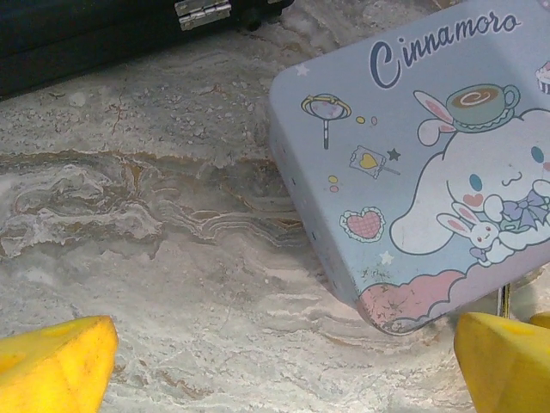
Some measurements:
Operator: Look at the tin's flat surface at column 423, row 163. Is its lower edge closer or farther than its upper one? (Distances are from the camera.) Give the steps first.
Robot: Normal (right, down, forward): [0.05, -0.13, -0.99]
Result: closer
